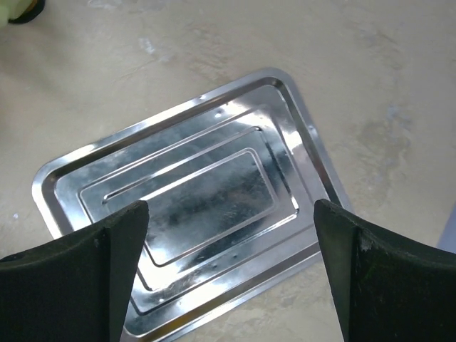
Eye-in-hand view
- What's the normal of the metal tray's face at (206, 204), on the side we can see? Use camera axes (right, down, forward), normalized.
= [0.12, -0.02, -0.99]
